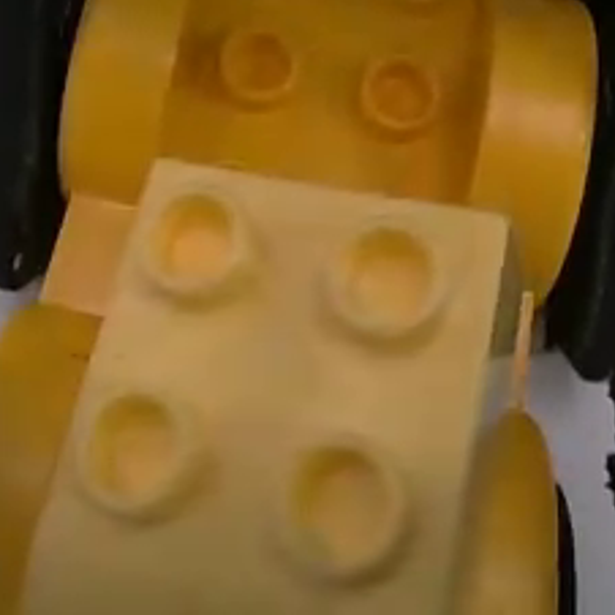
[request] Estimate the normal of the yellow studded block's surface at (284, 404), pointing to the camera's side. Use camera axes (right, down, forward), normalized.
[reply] x=-0.06, y=-0.24, z=-0.97
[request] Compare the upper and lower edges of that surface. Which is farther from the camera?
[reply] the upper edge
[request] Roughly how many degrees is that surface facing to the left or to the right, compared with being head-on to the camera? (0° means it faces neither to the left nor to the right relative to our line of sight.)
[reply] 5° to the left
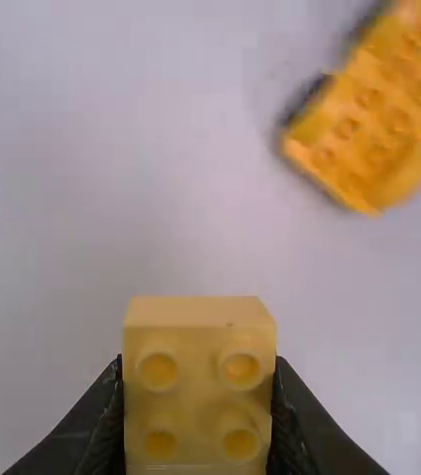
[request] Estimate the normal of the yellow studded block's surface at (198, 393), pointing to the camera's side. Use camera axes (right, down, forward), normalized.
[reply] x=0.05, y=0.04, z=-1.00
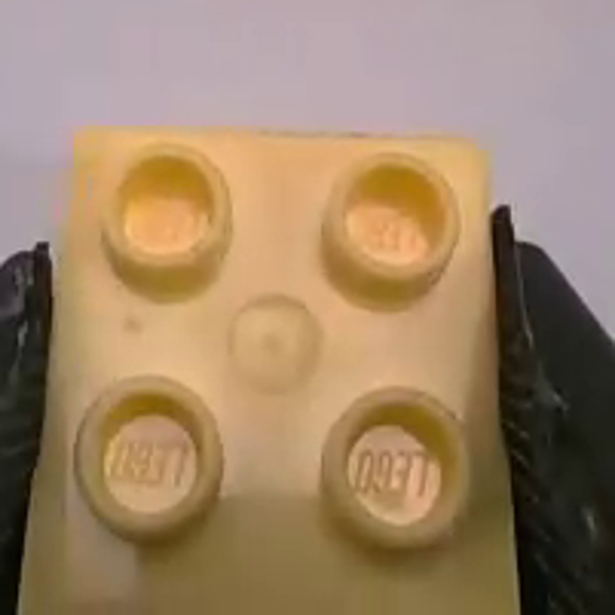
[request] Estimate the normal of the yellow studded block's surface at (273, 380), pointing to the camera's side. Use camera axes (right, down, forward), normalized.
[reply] x=0.06, y=-0.17, z=-0.98
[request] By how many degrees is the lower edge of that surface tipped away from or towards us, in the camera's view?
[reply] 6° towards us
